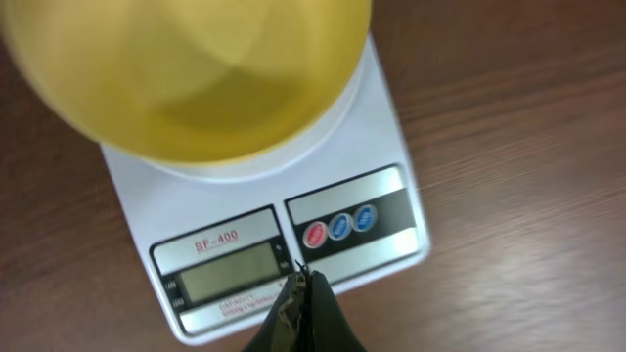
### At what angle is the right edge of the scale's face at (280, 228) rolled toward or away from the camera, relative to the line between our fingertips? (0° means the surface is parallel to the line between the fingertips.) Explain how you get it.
Normal (right, down, forward): x=0.14, y=0.10, z=-0.98
Line between the fingertips: x=1.00, y=0.01, z=0.00
Result: 8 degrees away from the camera

